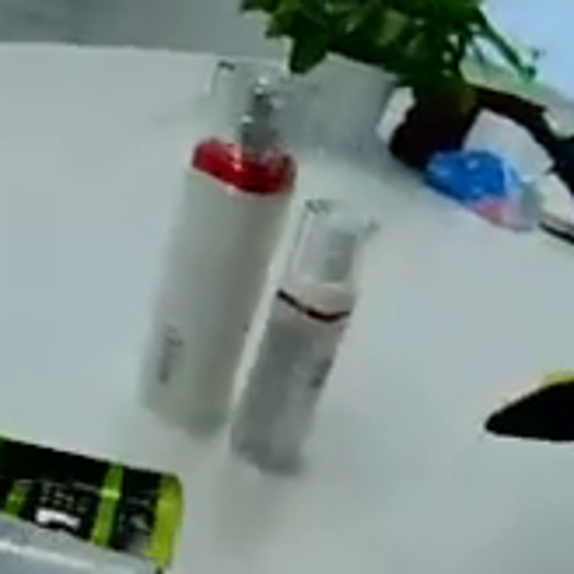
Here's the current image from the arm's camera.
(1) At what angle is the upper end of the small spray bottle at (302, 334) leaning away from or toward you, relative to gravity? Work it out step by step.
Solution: Ends: upper (346, 206); lower (256, 463)
Axis, lower to upper (right, down, forward): [0.29, -0.89, -0.34]
Up: [0.30, -0.87, -0.39]
Result: away by 3°
